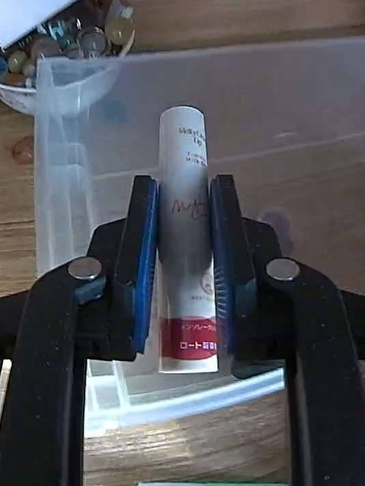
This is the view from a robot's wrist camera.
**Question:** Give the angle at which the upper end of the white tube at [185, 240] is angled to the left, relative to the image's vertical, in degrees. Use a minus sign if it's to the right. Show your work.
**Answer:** Ends: upper [180, 106]; lower [189, 372]
Result: 2

